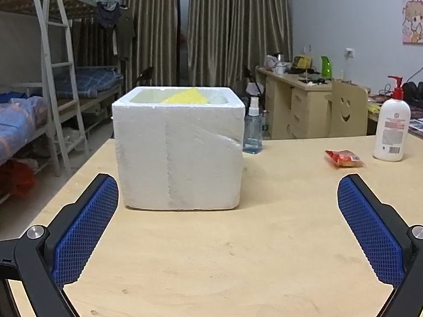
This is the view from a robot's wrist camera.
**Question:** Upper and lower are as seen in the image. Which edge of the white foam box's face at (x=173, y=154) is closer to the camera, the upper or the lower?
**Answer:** Upper

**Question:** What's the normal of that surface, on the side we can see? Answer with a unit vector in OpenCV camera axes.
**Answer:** [0.07, 0.40, -0.91]

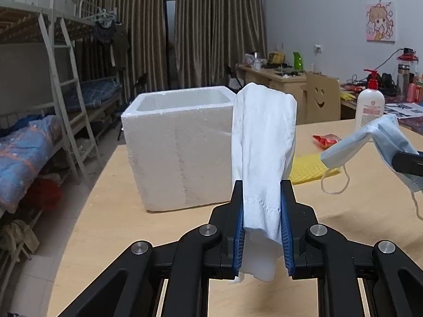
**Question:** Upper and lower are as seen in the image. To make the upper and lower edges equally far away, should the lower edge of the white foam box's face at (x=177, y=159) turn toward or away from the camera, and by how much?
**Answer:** Turn it 26 degrees toward the camera

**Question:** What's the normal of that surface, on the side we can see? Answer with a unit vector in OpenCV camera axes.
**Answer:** [0.16, 0.44, -0.88]

